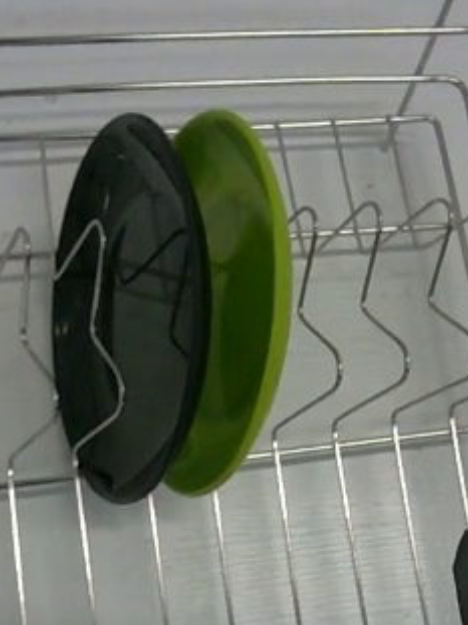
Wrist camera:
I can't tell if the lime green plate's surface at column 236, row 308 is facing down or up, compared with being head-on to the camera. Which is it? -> Up
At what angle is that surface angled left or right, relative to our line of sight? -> 63 degrees left
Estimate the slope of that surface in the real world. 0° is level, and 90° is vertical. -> 70 degrees
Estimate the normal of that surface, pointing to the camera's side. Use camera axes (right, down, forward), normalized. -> [-0.88, -0.10, -0.46]
